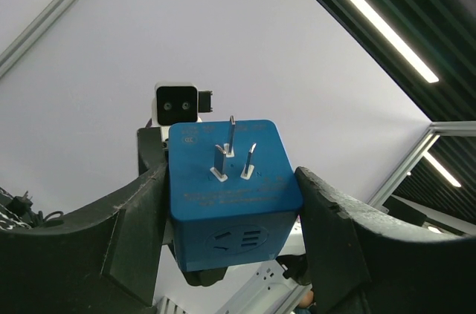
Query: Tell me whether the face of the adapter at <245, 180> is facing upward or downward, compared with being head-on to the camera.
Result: Up
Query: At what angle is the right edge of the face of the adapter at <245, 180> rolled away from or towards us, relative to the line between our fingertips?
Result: 6° away
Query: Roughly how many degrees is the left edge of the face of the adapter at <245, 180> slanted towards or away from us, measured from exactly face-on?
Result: 9° towards
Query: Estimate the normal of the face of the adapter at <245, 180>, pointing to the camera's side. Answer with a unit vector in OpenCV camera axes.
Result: [0.11, -0.60, -0.79]
